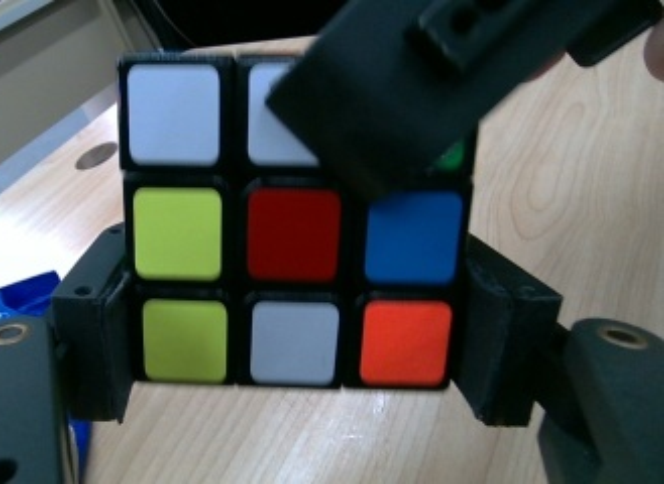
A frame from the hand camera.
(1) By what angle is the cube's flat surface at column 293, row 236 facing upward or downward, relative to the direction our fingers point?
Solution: 0 deg
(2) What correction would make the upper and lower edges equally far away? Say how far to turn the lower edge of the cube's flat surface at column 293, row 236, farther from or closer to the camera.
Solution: turn it closer to the camera by 17 deg
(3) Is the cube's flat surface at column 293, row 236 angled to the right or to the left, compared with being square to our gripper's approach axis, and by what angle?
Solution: left by 5 deg
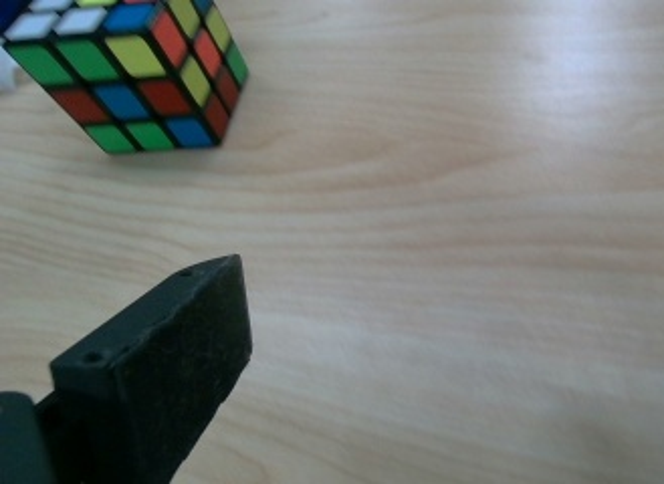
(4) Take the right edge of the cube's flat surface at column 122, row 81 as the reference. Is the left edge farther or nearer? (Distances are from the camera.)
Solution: farther
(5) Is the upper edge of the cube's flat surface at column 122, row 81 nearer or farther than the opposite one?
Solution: nearer
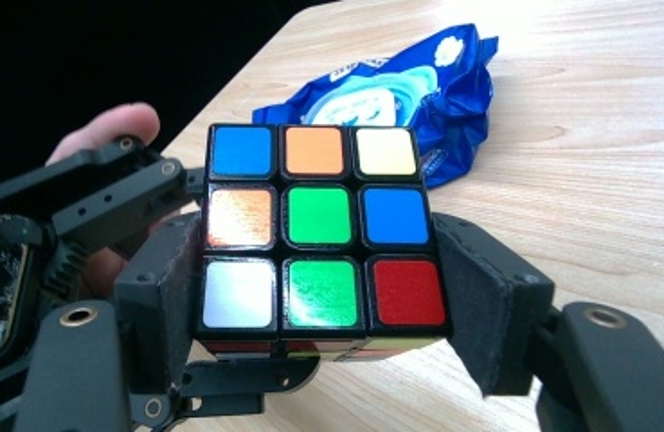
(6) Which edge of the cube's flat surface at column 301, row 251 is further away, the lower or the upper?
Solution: upper
